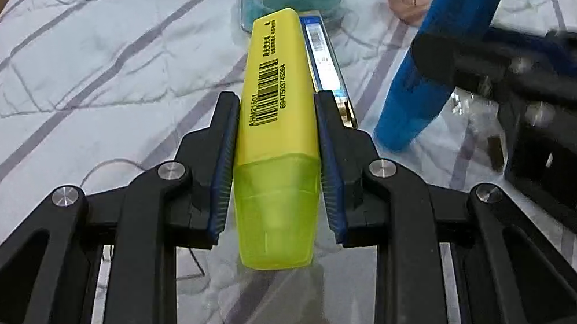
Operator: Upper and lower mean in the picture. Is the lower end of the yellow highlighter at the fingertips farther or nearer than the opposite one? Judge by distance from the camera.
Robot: nearer
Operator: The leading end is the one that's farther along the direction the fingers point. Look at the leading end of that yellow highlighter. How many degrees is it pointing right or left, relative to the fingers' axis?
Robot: 2° right
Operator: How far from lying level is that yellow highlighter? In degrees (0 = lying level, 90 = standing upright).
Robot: 2°
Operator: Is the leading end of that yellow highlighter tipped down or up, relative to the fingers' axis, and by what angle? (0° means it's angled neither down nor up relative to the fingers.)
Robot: 21° up
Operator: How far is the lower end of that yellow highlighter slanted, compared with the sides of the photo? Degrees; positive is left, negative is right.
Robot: 1
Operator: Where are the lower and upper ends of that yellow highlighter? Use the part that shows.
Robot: [276, 269] and [278, 8]
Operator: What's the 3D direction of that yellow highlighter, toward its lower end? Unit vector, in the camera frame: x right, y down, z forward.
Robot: x=0.01, y=0.88, z=-0.48
